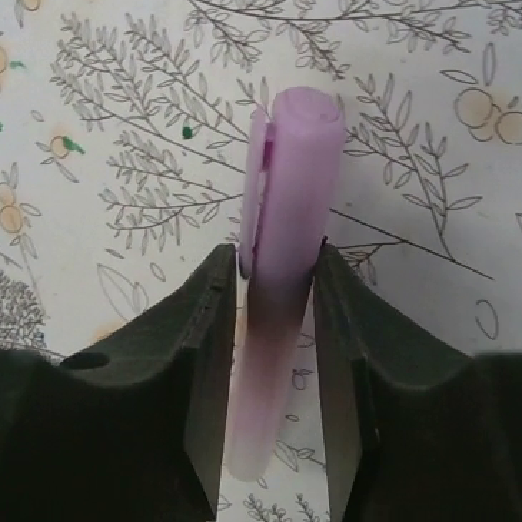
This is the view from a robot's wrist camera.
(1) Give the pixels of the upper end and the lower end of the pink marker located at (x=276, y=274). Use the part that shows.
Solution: (x=301, y=86) and (x=248, y=480)
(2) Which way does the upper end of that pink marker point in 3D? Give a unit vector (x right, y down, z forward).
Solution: (0.09, -0.78, -0.62)
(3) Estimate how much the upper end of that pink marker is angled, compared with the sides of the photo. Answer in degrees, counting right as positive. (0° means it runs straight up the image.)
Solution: 8
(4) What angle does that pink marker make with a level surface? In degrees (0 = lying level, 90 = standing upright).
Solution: 14°.
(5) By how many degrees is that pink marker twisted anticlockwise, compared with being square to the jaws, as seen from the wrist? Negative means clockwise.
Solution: -7
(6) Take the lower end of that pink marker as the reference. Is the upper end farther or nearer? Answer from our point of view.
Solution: Nearer.
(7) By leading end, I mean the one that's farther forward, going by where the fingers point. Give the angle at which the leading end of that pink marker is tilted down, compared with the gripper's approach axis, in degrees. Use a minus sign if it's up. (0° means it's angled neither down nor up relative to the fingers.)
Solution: -70
